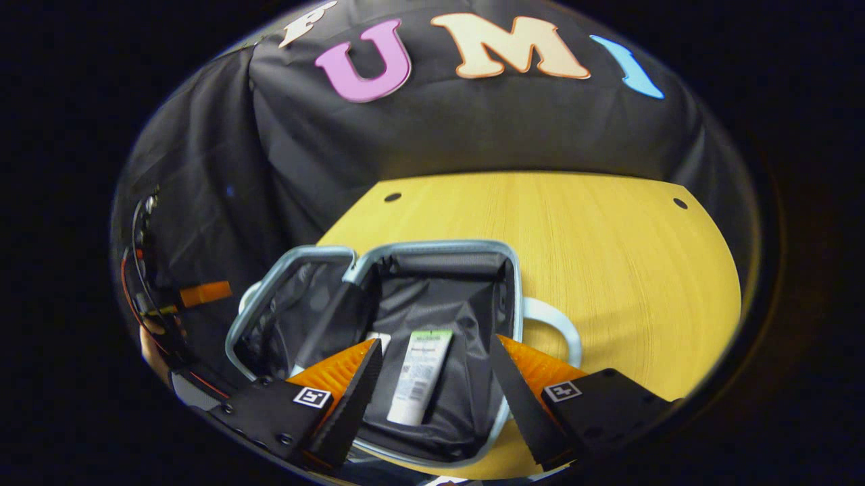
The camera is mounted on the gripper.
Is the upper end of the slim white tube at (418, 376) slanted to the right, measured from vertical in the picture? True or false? True.
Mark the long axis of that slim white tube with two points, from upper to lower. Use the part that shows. (433, 326) and (403, 424)
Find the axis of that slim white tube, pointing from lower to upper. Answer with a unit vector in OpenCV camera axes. [0.22, -0.69, 0.69]
